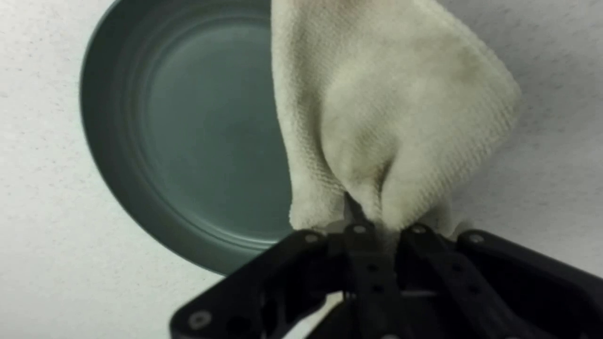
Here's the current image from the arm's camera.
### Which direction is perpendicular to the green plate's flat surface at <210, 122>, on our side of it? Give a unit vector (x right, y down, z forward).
(-0.16, 0.45, -0.88)

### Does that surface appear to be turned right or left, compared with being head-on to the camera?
Left.

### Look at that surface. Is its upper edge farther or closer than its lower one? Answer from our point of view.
Closer.

